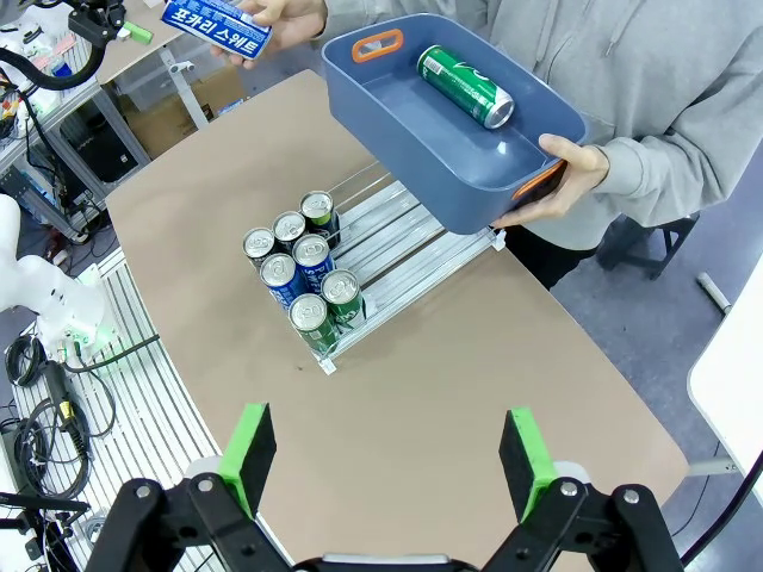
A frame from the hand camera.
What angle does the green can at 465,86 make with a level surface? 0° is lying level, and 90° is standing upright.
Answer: 2°
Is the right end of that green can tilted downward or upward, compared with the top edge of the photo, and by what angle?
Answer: 36° down
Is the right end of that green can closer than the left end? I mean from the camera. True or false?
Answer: true
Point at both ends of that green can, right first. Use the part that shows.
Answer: 508,119 and 420,55
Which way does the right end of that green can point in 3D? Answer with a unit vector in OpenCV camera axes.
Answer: [0.63, 0.71, -0.31]
